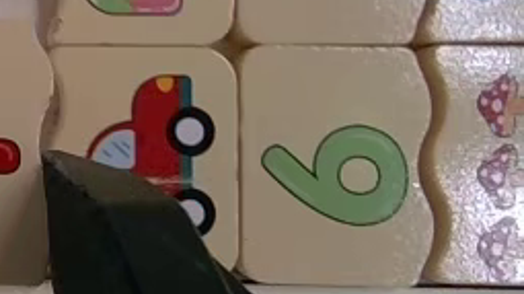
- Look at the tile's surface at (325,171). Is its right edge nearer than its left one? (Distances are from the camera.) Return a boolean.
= False
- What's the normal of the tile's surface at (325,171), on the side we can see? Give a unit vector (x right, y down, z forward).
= (0.40, -0.01, -0.92)
